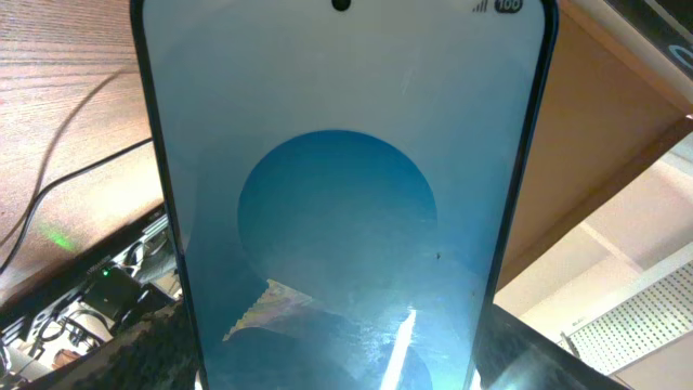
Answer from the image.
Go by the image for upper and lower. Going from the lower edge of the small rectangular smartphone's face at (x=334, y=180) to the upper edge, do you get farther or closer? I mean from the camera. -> Closer
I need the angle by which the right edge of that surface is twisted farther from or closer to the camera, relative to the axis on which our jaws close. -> Closer to the camera by 2 degrees
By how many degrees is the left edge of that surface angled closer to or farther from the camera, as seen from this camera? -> Farther from the camera by 5 degrees
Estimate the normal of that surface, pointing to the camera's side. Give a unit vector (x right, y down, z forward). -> [-0.05, 0.38, -0.93]
